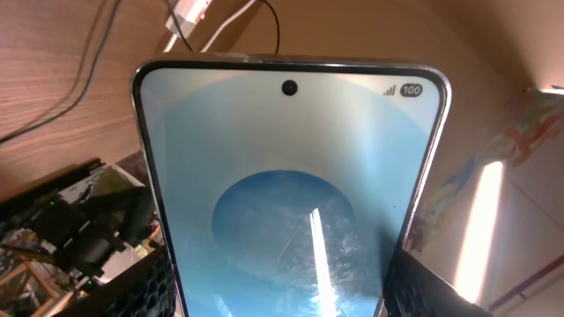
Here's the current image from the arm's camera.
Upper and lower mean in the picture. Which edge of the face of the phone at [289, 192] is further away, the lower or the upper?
the lower edge
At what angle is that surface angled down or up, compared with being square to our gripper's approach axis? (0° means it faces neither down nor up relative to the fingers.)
0°
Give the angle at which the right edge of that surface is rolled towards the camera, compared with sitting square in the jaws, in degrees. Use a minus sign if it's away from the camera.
1
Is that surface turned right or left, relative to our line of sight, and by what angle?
0°
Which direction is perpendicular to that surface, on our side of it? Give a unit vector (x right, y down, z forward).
(-0.02, 0.43, -0.90)
